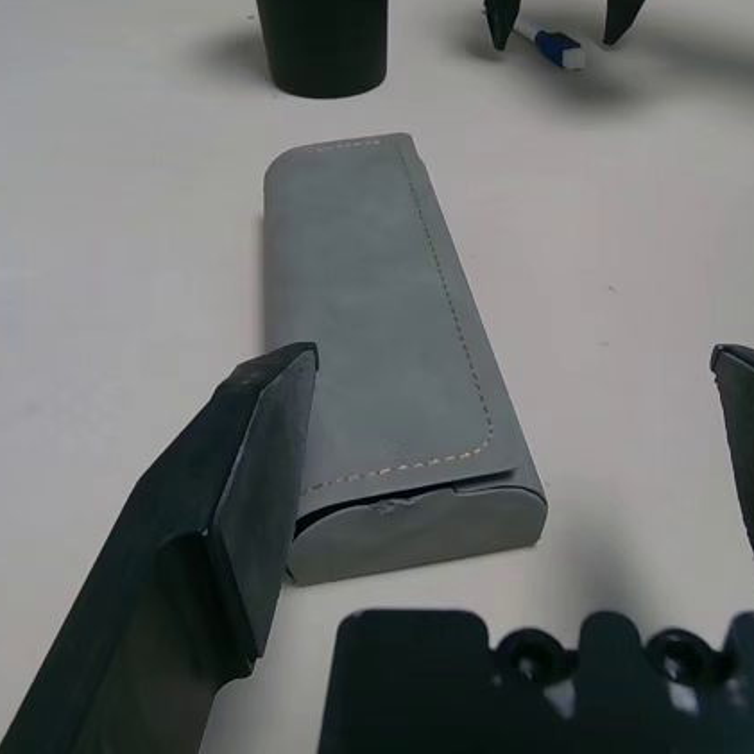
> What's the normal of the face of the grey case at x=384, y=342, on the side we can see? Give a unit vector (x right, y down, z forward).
[-0.06, -0.70, -0.71]
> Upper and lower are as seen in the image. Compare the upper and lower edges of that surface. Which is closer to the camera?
lower
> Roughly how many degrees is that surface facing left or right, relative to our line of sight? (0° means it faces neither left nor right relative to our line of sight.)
left by 5°
